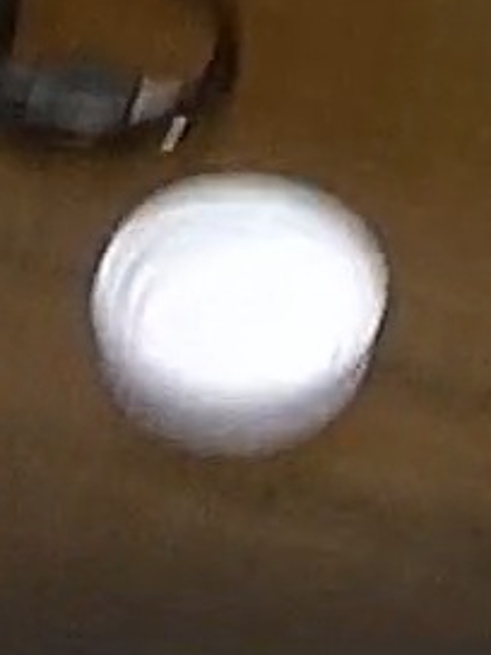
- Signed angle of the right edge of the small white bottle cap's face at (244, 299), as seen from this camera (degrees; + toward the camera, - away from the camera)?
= -3
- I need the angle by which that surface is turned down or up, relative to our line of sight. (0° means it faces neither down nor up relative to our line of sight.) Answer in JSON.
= {"direction": "up", "degrees": 36}
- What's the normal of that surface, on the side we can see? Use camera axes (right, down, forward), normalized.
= (0.04, -0.58, -0.81)
